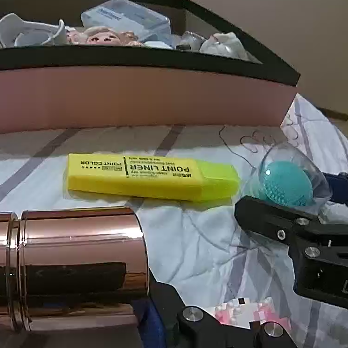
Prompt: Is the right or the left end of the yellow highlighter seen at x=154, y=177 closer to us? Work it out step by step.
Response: Ends: right x=239, y=186; left x=67, y=169
Axis, left to right (right, down, forward): x=0.93, y=0.09, z=0.35
Result: The left end

